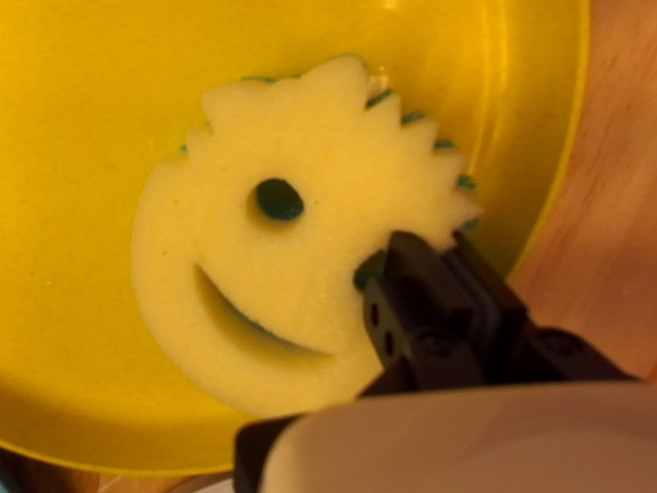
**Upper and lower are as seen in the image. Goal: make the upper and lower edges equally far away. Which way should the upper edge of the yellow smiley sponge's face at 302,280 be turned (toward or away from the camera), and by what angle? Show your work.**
Normal (right, down, forward): (-0.01, 0.19, -0.98)
Result: turn it away from the camera by 14°

